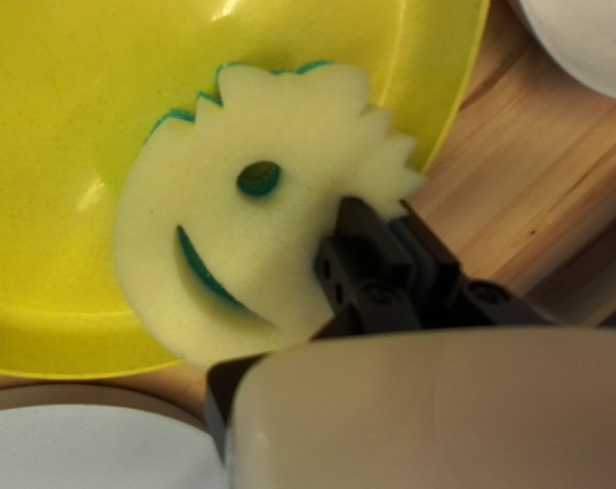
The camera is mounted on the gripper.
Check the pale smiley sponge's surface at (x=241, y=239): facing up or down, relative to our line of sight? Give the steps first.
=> Normal (right, down, forward): [0.24, 0.35, -0.91]
Result: down
